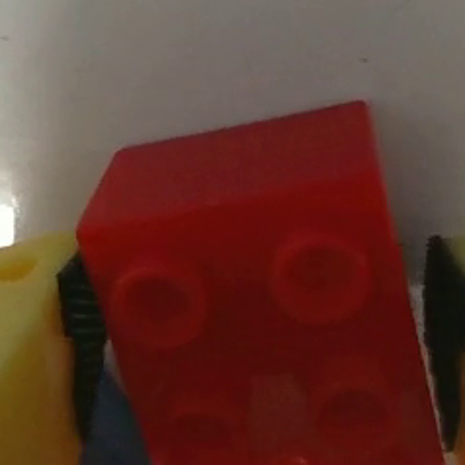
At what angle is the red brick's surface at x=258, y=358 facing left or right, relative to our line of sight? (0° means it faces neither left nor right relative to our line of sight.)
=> Left by 4°.
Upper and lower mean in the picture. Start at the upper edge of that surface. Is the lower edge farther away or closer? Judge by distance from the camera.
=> Farther away.
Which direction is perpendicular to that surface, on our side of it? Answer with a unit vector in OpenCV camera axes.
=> [-0.09, 0.49, -0.87]
